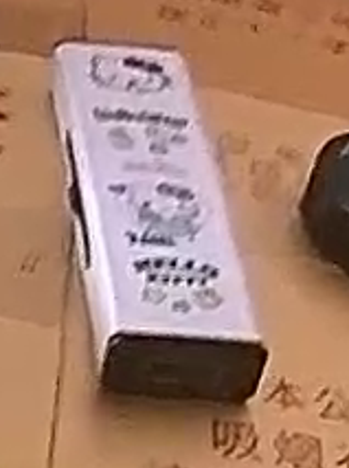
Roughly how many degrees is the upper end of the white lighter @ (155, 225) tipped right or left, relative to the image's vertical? left by 11 degrees
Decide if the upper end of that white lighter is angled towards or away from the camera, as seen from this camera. away
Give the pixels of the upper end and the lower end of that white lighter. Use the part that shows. (113, 36) and (189, 416)
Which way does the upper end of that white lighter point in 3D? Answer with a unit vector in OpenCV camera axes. x=-0.13, y=-0.67, z=0.73
